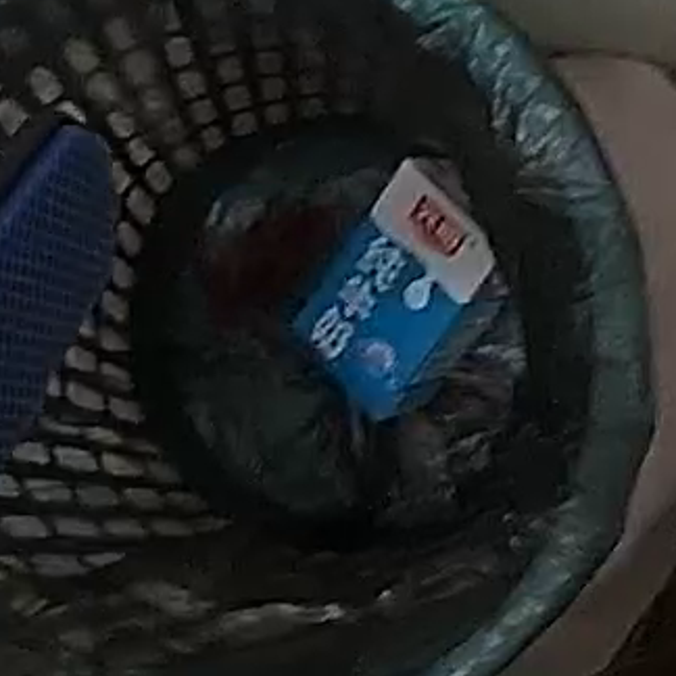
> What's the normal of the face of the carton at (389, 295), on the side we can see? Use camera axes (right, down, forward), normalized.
(-0.60, 0.12, -0.79)
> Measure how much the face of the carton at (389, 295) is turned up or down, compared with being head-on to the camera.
Down by 7 deg.
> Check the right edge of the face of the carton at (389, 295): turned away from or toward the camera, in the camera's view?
Toward.
